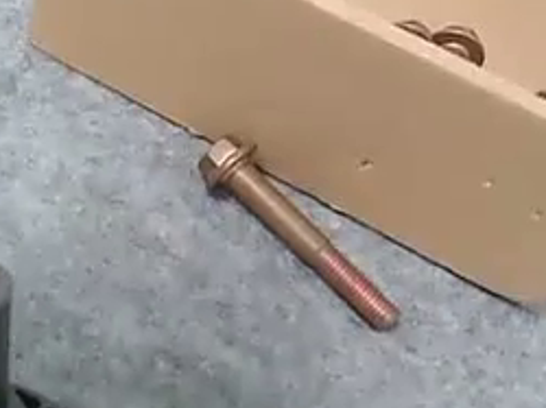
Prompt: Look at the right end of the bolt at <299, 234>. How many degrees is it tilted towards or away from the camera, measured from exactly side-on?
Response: Towards by 3 deg.

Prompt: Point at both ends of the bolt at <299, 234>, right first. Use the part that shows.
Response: <394, 326> and <209, 148>

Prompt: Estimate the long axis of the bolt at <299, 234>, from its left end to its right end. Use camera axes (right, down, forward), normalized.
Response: [0.70, 0.71, -0.08]

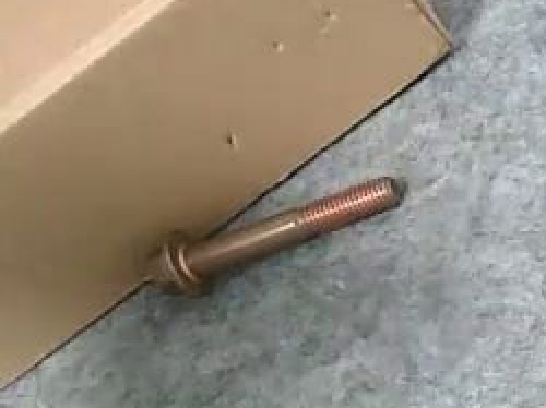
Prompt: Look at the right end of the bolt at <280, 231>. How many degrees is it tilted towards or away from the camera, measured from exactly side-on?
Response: Towards by 24 deg.

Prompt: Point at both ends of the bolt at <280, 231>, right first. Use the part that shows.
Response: <403, 188> and <147, 278>

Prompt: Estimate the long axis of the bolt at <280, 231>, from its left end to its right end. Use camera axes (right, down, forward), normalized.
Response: [0.85, -0.35, -0.39]

